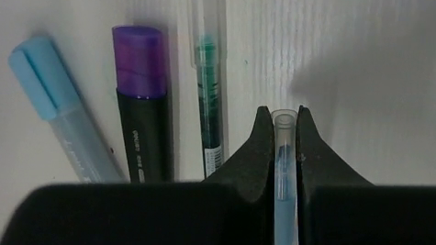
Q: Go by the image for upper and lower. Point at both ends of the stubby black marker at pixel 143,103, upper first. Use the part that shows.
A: 138,25 and 149,183
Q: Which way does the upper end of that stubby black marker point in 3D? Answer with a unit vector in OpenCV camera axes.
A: x=0.00, y=-0.87, z=-0.50
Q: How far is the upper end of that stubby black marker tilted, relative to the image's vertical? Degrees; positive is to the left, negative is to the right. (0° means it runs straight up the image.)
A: 4
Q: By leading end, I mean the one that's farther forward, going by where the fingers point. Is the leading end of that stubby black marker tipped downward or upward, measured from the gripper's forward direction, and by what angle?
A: 61° upward
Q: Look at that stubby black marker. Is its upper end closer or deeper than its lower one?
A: closer
